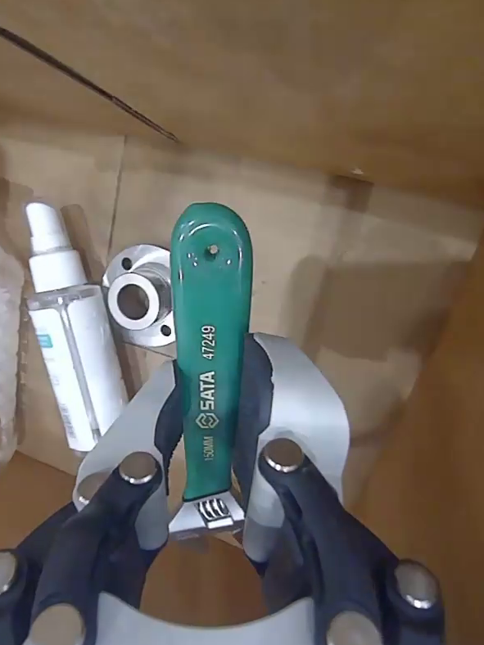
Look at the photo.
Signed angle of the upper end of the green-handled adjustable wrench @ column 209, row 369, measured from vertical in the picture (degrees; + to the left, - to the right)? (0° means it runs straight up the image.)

0

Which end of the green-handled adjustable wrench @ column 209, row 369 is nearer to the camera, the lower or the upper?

Upper

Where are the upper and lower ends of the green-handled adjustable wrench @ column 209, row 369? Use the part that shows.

column 209, row 203 and column 208, row 537

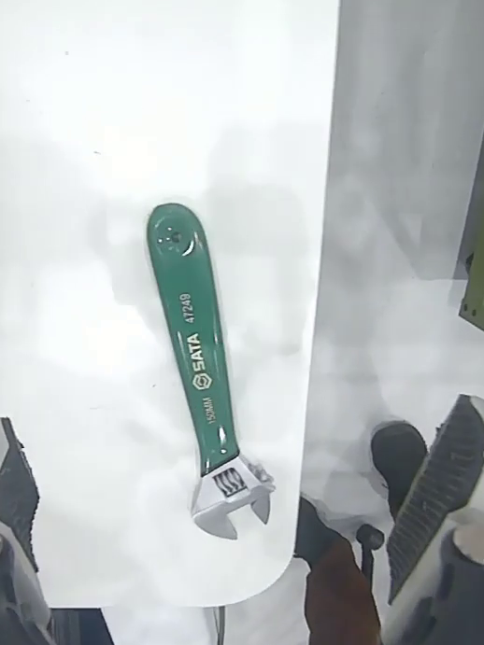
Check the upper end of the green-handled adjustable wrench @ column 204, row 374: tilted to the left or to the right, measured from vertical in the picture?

Left

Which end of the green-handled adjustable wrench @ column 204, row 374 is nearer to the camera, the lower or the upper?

Upper

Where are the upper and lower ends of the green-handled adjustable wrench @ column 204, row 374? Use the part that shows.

column 168, row 203 and column 238, row 537

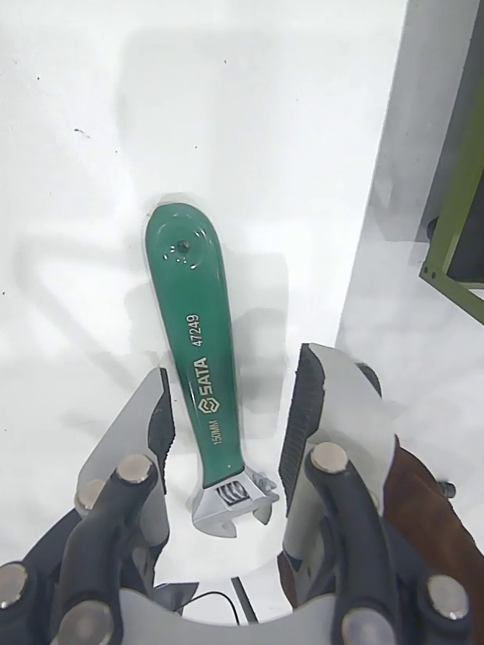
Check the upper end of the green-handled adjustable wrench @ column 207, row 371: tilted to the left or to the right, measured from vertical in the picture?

Left

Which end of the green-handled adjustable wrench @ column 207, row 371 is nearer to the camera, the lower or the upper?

Upper

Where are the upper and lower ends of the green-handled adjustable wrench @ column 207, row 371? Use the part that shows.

column 171, row 202 and column 241, row 535

